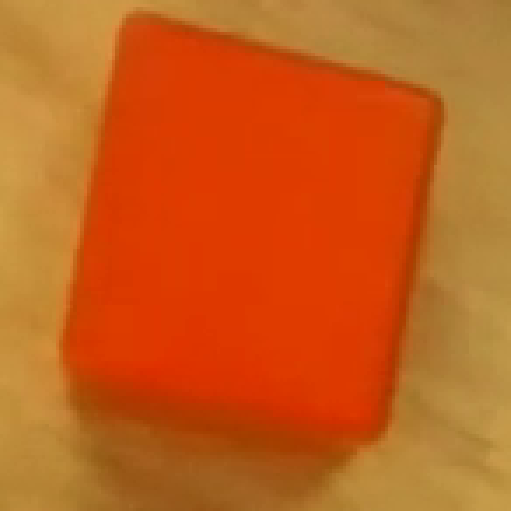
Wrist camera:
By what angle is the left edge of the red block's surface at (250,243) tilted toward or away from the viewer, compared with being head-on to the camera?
toward the viewer by 1 degree

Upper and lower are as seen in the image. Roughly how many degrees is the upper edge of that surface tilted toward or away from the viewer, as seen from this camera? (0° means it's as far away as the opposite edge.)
away from the viewer by 8 degrees

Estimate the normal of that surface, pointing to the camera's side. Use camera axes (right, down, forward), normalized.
(0.03, -0.14, -0.99)

